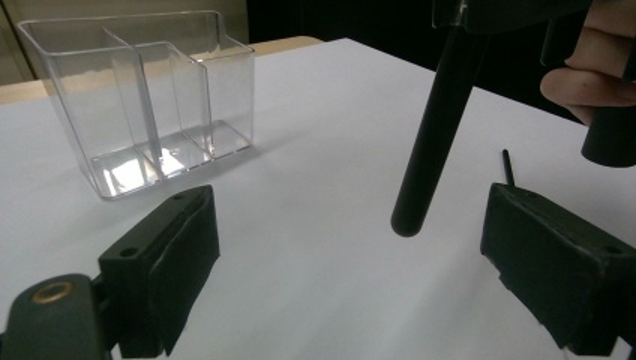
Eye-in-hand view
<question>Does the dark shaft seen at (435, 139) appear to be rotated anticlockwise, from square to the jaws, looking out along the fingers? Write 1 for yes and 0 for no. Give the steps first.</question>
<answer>Ends: lower (403, 236); upper (470, 29)
Axis, upper to lower (right, down, forward): x=-0.14, y=0.88, z=0.45
Fingers: x=0.00, y=-0.30, z=0.95
Result: 0</answer>
